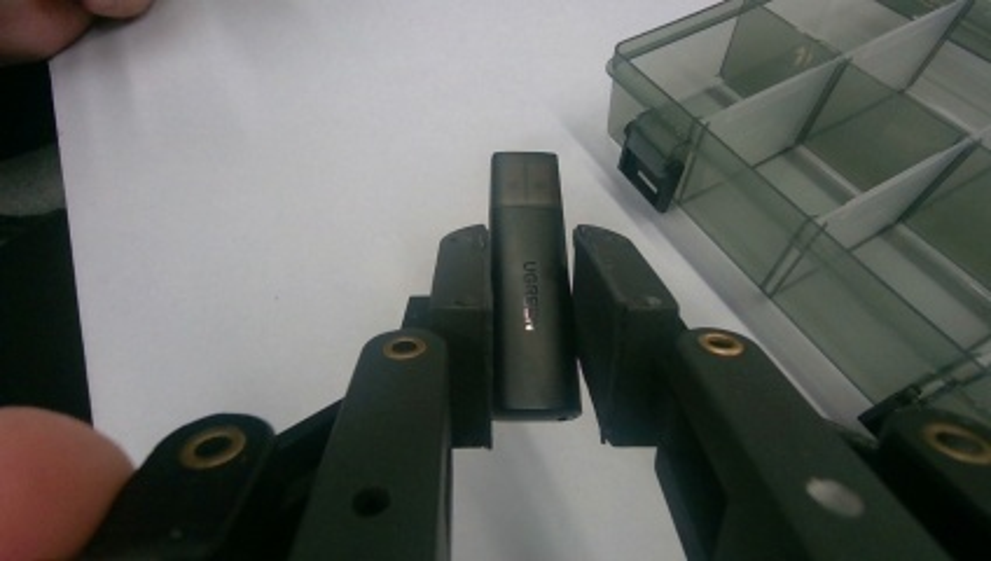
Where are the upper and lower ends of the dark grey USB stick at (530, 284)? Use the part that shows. (517, 151) and (544, 418)
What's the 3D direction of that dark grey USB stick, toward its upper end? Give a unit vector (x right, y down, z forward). [-0.05, -0.85, 0.52]
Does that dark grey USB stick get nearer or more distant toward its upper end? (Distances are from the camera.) more distant
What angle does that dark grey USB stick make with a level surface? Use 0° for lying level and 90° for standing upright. 0°
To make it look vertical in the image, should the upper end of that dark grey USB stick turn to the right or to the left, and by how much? turn it 6° to the right
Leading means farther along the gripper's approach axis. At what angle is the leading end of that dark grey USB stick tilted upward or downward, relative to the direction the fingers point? 40° upward
